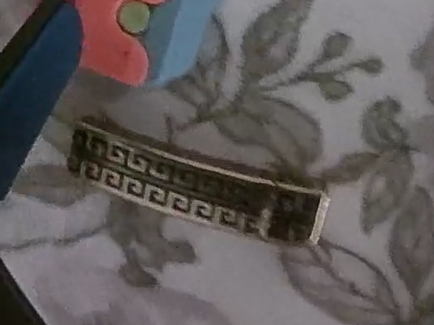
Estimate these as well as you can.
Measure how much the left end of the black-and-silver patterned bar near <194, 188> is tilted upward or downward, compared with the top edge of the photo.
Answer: 18 deg upward
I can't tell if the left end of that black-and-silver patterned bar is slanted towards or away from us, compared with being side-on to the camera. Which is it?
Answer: Away from us
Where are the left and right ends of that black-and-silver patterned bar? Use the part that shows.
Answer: <69, 140> and <324, 222>
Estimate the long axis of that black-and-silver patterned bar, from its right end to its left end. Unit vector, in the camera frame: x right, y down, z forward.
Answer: x=-0.95, y=-0.29, z=0.15
